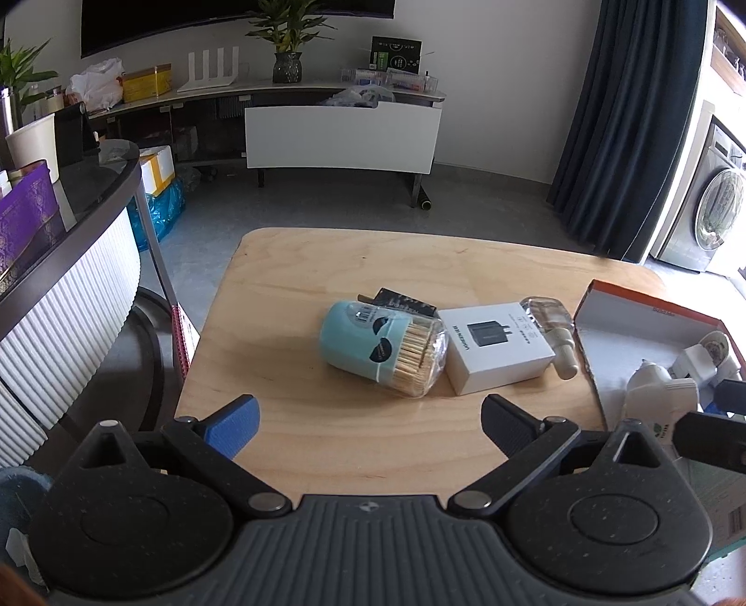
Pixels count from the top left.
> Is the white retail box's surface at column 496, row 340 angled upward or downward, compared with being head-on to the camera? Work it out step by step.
Normal (right, down, forward): (0.09, -0.74, -0.66)
Result: up
